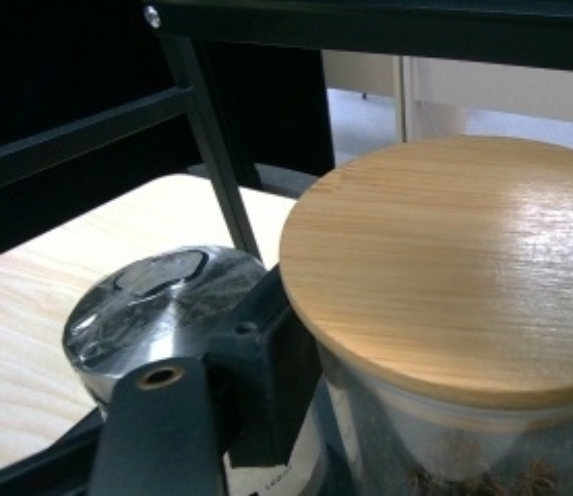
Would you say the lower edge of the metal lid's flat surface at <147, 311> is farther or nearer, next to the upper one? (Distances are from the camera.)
Nearer.
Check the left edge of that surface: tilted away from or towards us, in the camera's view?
Away.
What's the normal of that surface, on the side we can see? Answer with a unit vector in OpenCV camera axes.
x=-0.19, y=-0.77, z=-0.60
